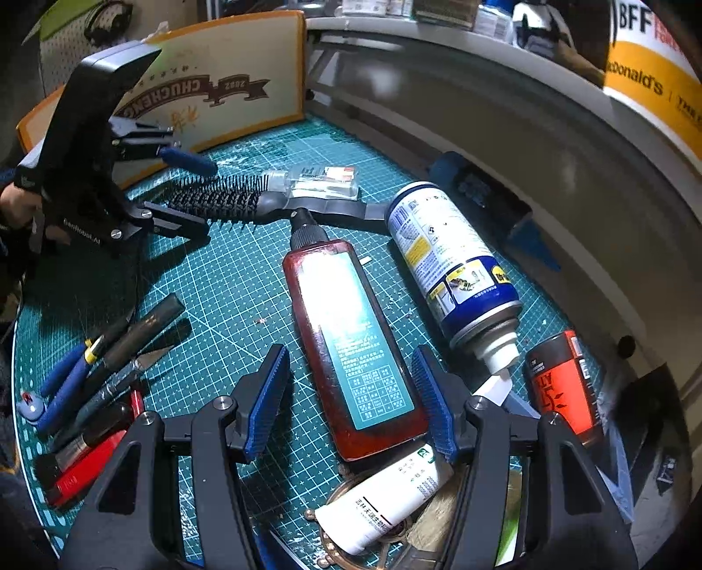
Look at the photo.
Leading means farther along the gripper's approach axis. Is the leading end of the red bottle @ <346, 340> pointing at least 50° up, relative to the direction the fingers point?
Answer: no
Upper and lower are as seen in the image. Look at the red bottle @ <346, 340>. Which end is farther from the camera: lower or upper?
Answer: the upper end
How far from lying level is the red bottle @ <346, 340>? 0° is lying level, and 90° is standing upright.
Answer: 1°
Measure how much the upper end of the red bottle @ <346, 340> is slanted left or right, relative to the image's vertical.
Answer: left by 19°
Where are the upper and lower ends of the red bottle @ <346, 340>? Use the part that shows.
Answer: <309, 227> and <386, 451>
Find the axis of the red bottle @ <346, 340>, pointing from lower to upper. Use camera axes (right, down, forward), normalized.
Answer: x=-0.31, y=-0.80, z=0.51
